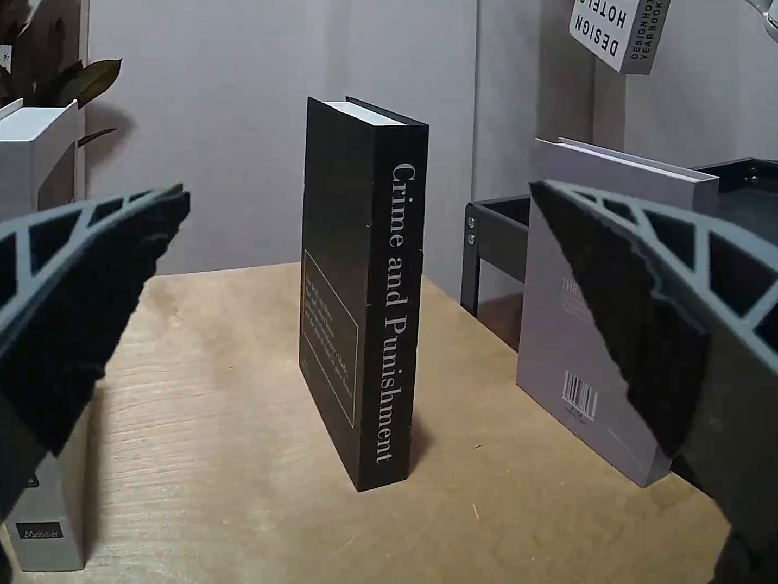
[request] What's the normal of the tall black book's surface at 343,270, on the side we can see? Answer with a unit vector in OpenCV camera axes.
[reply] (-0.91, 0.14, -0.38)
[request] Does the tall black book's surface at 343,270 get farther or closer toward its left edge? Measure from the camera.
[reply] farther
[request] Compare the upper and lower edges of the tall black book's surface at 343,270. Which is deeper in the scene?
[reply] lower
